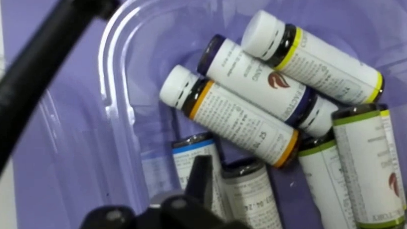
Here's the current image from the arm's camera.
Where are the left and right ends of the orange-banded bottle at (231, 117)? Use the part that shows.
(165, 80) and (297, 154)
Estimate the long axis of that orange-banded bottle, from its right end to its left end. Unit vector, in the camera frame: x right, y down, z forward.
(-0.87, -0.49, 0.09)
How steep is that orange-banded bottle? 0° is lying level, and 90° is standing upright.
3 degrees.
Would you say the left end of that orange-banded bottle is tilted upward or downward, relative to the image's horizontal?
Up.
